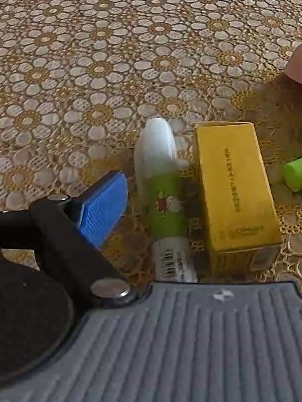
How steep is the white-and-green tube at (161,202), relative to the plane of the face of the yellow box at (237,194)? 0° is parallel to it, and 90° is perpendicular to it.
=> 1°
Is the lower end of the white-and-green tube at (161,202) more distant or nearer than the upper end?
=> nearer
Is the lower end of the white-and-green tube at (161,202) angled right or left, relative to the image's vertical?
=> right
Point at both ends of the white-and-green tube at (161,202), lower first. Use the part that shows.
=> (176,285) and (149,118)
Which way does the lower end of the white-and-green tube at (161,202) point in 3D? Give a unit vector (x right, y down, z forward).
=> [0.11, 0.84, -0.53]
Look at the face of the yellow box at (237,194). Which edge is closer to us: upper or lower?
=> the lower edge
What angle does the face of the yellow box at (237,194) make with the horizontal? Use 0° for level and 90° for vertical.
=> 1°
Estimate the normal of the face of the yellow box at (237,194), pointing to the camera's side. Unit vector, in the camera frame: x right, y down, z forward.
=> [-0.07, -0.51, -0.86]
